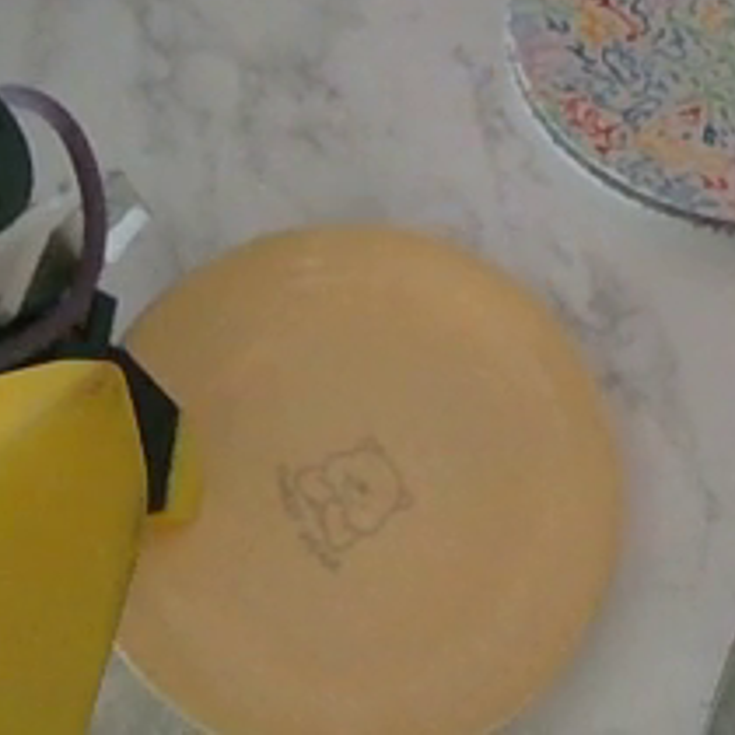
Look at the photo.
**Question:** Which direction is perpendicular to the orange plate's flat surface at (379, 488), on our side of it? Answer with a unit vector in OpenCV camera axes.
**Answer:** x=-0.02, y=-0.51, z=-0.86

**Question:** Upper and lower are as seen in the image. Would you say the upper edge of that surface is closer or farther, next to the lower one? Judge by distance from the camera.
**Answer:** farther

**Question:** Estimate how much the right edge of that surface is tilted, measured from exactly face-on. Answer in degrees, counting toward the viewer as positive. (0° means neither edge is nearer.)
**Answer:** 1

